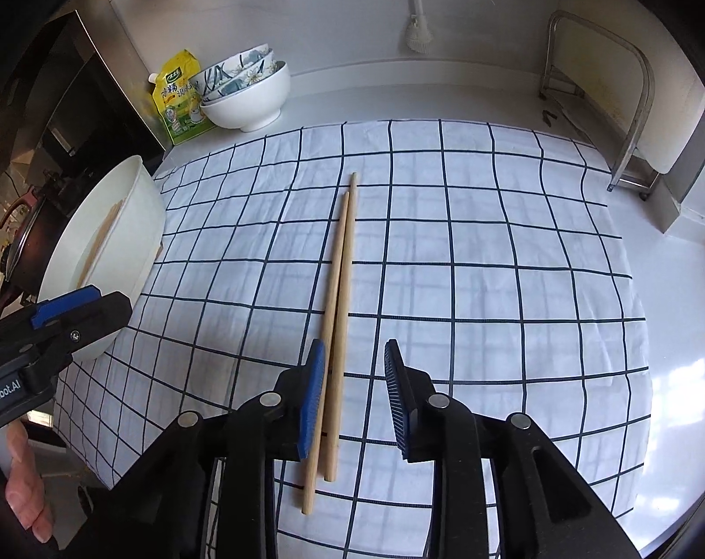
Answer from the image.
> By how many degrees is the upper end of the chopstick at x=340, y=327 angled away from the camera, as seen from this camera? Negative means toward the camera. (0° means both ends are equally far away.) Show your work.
Ends: upper x=355, y=172; lower x=329, y=481
Axis, lower to upper (right, down, forward): x=0.07, y=-0.89, z=0.45
Result: 24
